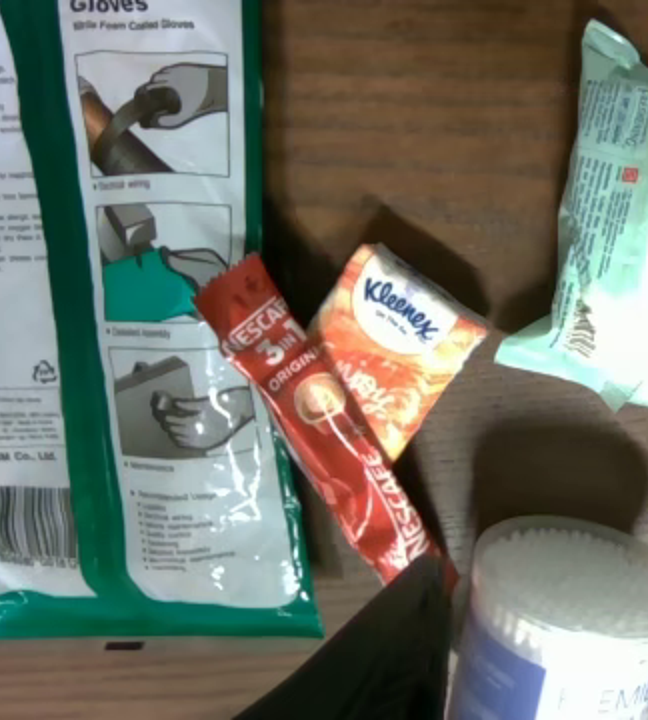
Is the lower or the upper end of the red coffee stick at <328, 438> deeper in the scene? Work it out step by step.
Ends: upper <220, 269>; lower <432, 600>
Axis, lower to upper (right, down, forward): (-0.48, -0.84, -0.27)
Result: the lower end
